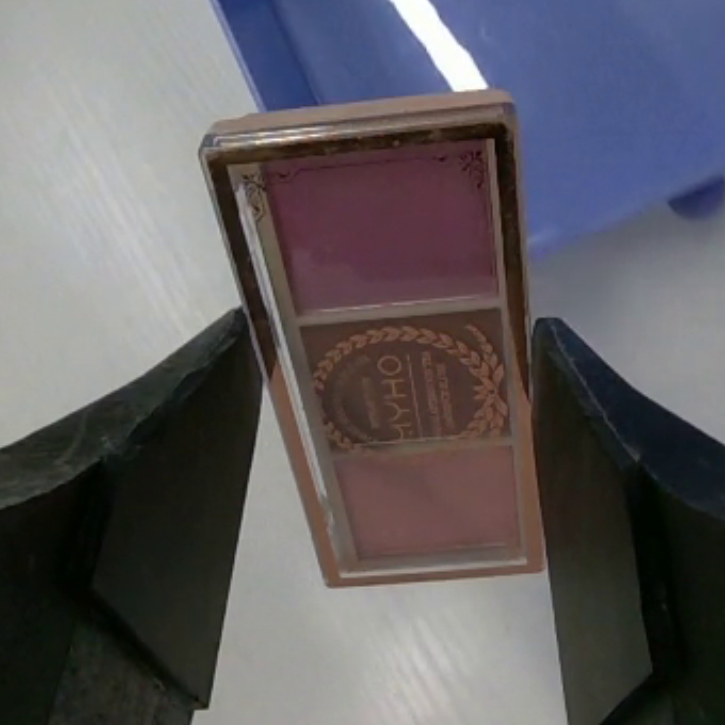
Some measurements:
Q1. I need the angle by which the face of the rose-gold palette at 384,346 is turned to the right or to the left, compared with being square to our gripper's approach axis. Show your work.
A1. Normal (right, down, forward): [-0.04, 0.64, -0.77]
Fingers: [0.05, -0.86, 0.51]
Result: 2° to the right

